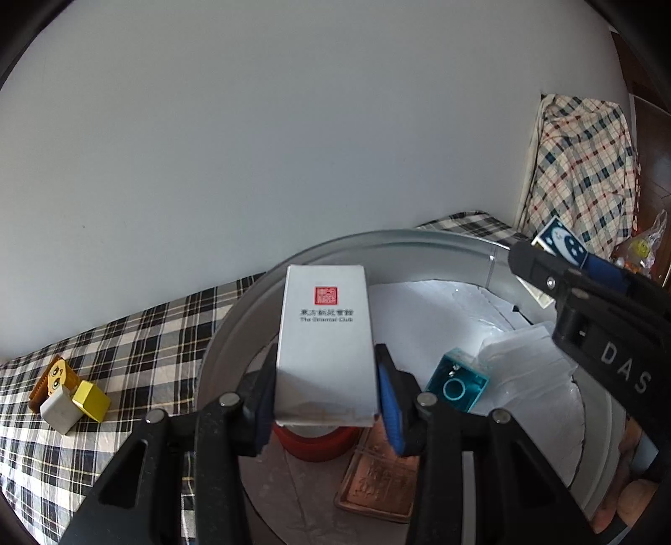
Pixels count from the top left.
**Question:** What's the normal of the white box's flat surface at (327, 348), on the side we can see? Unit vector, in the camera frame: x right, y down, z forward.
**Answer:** x=0.03, y=-0.67, z=-0.74

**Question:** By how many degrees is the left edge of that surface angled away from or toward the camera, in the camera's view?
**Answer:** 0 degrees

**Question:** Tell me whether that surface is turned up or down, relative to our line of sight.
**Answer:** up

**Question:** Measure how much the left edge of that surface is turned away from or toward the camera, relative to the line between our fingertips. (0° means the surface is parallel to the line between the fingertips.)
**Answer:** 0 degrees

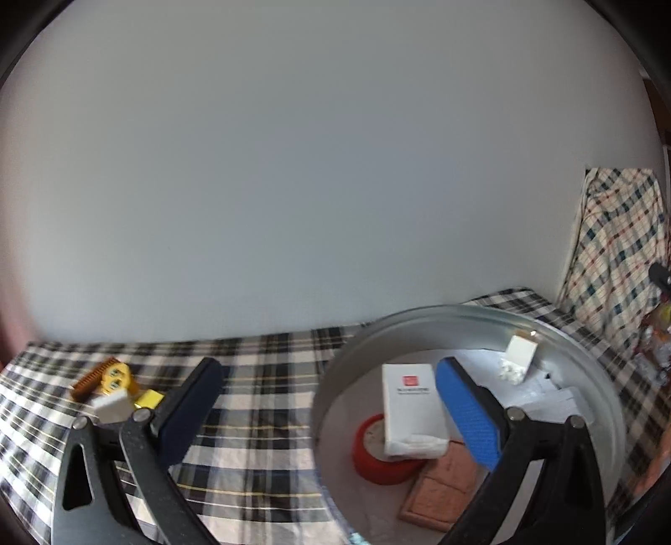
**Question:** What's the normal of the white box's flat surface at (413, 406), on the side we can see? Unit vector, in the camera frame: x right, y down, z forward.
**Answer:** x=-0.03, y=-0.93, z=-0.36

